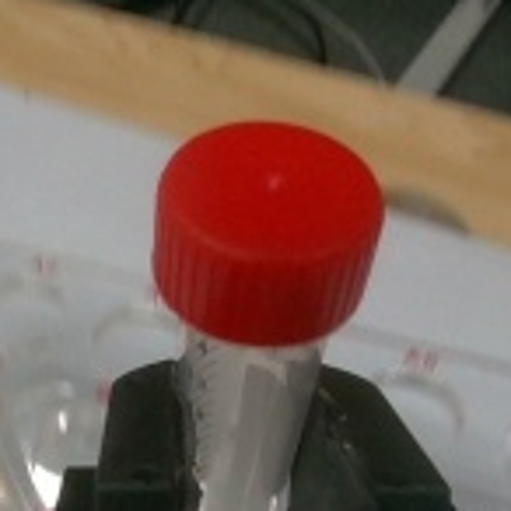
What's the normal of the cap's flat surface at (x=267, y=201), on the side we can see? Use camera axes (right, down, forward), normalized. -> x=0.09, y=-0.69, z=-0.72
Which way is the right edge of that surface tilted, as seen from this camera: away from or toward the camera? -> Away
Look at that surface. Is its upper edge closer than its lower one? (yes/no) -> No
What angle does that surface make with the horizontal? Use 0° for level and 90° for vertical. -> 3°
